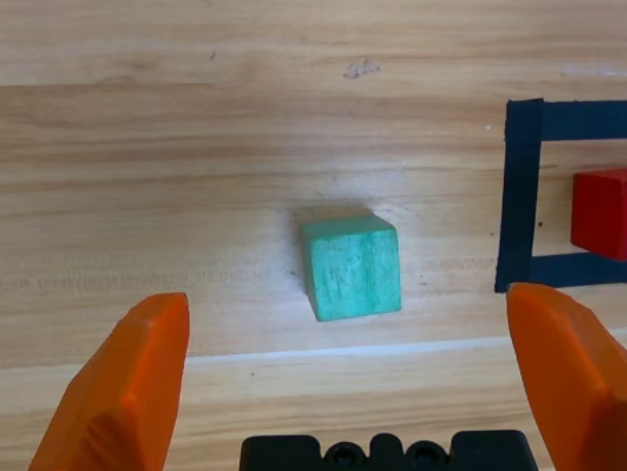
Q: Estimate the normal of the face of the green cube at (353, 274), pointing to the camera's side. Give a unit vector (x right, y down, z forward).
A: [0.10, 0.16, -0.98]
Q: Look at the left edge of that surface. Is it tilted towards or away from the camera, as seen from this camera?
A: towards
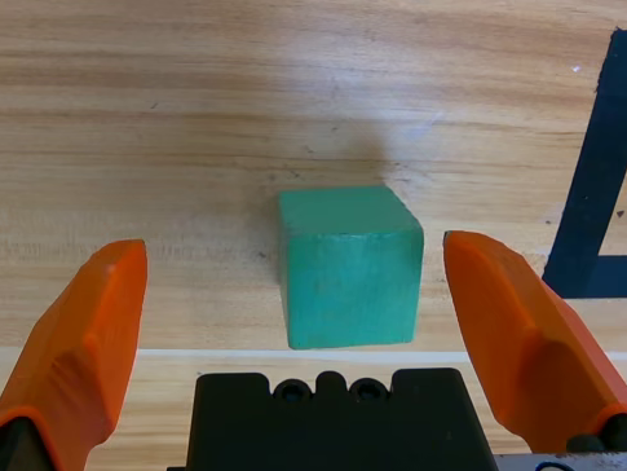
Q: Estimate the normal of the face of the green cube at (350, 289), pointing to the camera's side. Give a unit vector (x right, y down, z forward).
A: [0.12, 0.39, -0.91]
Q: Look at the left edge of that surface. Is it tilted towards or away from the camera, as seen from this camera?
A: towards
